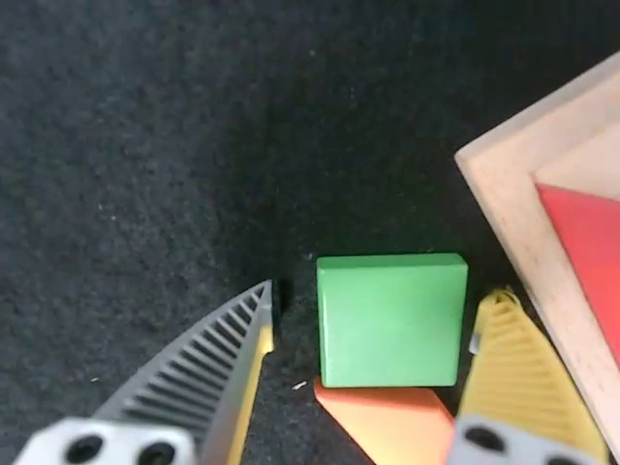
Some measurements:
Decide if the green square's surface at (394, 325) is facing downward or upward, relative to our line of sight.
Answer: down
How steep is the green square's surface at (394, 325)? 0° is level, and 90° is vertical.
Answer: 3°
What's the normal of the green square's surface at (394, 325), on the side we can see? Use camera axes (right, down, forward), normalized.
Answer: x=-0.01, y=0.36, z=-0.93
